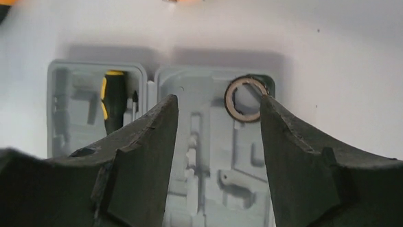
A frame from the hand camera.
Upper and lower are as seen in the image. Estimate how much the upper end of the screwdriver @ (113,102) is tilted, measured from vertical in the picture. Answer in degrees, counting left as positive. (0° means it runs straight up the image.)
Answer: -1
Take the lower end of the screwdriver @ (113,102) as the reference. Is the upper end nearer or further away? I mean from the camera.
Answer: nearer
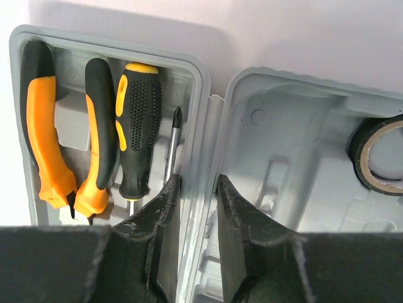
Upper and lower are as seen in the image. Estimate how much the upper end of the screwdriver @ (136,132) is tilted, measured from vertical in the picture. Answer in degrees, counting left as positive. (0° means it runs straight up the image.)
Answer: -2
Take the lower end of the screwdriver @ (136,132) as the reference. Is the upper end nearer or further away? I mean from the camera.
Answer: nearer
